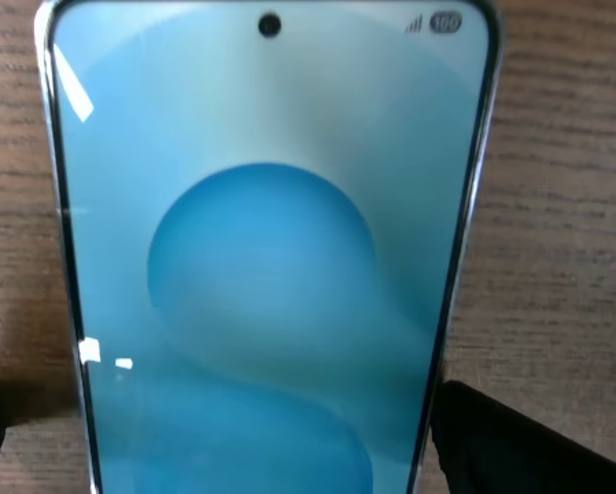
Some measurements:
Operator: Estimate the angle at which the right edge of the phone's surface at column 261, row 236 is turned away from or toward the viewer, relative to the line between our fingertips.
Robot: 2 degrees away from the viewer
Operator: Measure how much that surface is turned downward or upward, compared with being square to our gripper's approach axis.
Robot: 9 degrees upward
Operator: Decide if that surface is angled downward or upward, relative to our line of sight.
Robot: downward
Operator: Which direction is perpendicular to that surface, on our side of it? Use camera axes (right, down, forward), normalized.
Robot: [0.21, 0.30, -0.93]
